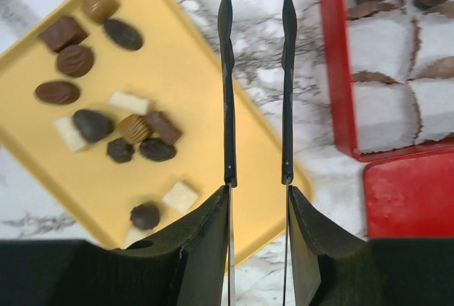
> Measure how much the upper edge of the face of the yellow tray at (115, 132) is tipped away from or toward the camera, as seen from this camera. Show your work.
Normal (right, down, forward): (-0.09, 0.16, -0.98)
Result: 6 degrees toward the camera
